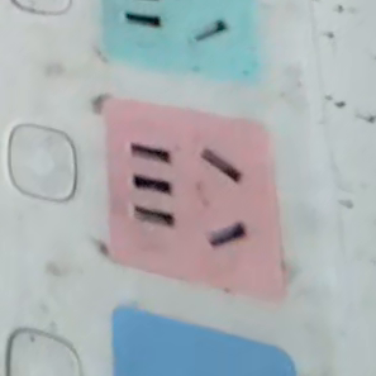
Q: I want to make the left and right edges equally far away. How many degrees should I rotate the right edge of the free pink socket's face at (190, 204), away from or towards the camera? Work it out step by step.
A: Normal (right, down, forward): [0.06, -0.05, -1.00]
Result: turn it 4° towards the camera
